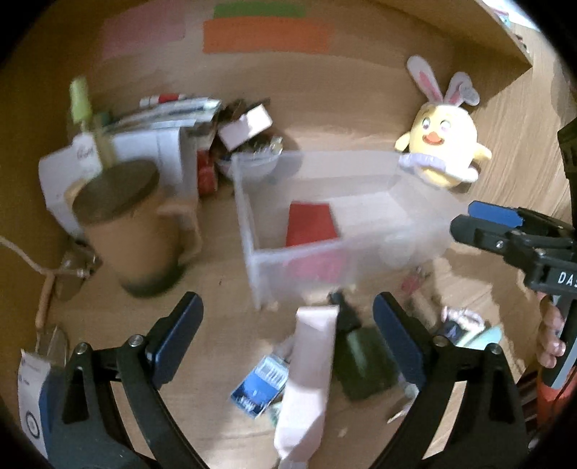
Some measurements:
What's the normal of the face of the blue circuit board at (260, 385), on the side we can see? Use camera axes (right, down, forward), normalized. [0.04, -0.72, -0.70]
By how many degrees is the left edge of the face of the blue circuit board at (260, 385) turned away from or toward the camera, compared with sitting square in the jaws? Toward the camera by 1 degree
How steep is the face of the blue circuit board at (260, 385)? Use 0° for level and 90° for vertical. 1 degree
